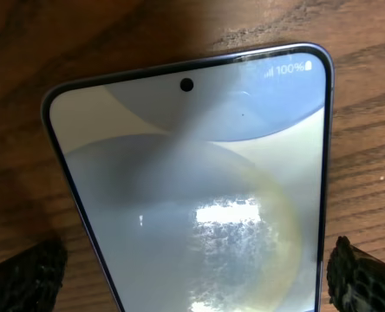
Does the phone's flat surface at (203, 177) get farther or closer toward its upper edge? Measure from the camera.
closer

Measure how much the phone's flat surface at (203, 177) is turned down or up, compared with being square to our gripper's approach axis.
3° up

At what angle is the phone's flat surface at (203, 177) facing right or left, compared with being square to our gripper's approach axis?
3° right

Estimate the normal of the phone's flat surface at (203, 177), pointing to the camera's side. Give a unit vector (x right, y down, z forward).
[0.02, 0.39, -0.92]

